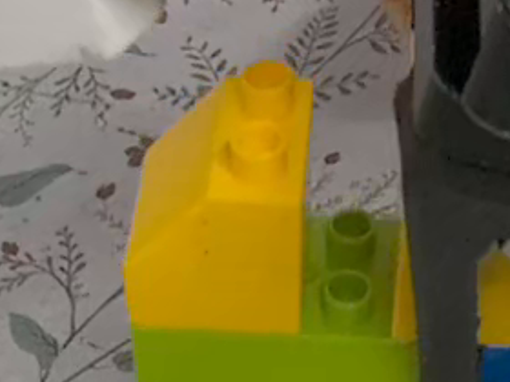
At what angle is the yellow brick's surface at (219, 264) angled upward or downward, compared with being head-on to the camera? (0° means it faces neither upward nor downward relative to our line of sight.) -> 31° downward.
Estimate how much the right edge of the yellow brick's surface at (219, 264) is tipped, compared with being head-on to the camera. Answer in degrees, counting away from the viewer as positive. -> -6
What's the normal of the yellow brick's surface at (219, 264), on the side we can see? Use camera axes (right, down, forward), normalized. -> x=-0.06, y=0.47, z=-0.88
